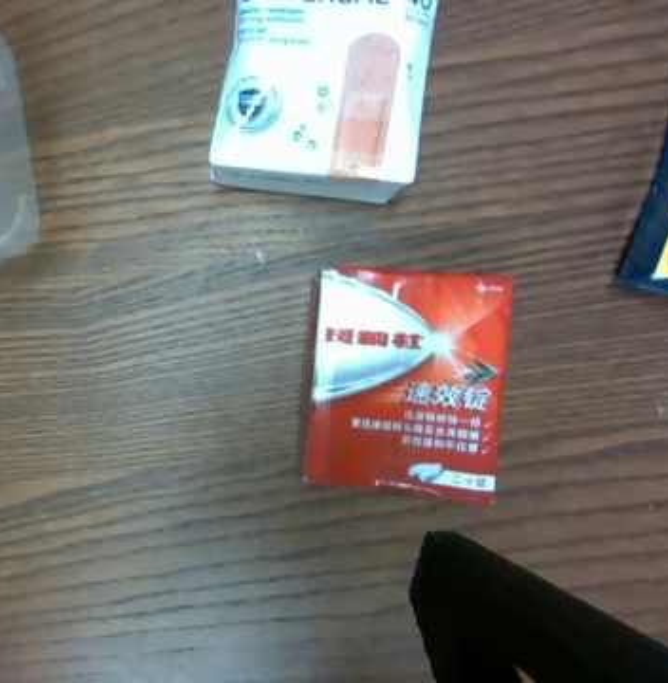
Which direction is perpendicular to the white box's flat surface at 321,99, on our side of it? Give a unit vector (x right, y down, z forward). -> x=0.11, y=0.10, z=-0.99
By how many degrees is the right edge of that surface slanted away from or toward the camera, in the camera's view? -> 5° away
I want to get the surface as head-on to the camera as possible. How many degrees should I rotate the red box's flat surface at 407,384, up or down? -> turn it 6° up
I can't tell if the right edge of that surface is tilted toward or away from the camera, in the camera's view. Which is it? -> away
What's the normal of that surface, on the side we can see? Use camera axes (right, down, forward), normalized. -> x=0.11, y=0.04, z=-0.99
